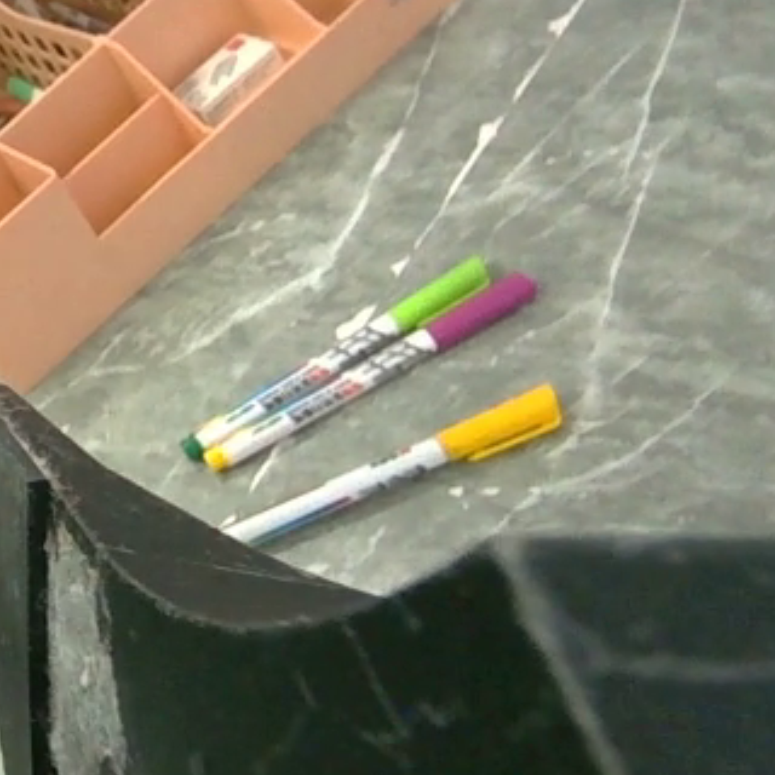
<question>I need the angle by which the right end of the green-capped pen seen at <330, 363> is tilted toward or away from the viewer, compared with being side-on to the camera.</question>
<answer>8 degrees away from the viewer</answer>
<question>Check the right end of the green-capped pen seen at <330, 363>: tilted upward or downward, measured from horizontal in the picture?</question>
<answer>upward</answer>
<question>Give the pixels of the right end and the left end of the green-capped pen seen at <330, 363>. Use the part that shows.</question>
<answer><488, 266> and <185, 451></answer>
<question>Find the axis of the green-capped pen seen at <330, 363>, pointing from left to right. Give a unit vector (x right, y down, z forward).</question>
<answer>(0.82, -0.56, 0.16)</answer>
